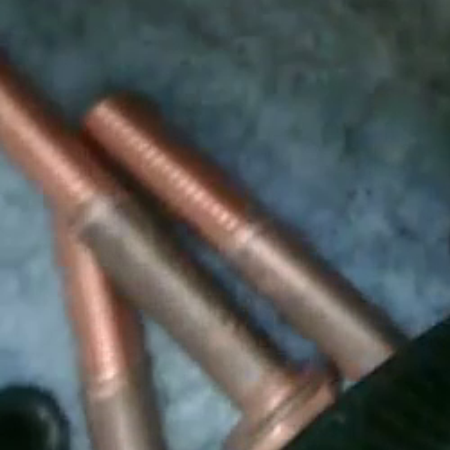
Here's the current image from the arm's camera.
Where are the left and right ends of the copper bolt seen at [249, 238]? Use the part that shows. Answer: [100, 102] and [383, 362]
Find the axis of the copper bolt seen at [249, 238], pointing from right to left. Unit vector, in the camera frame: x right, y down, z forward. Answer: [-0.70, -0.70, 0.15]
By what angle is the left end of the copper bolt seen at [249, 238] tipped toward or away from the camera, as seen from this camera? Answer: Away by 7°
